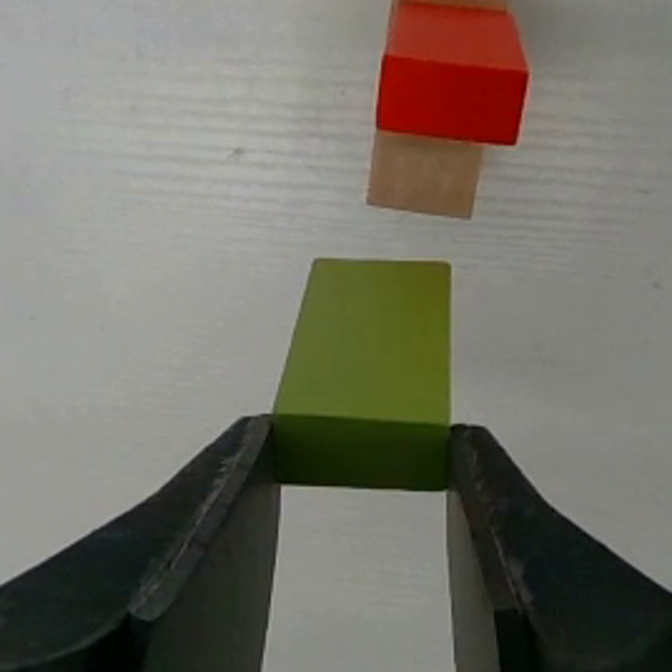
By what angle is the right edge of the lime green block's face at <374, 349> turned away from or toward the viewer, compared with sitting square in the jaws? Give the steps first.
Normal (right, down, forward): x=0.00, y=-0.87, z=-0.50
Line between the fingertips: x=1.00, y=0.00, z=-0.07
Result: away by 2°
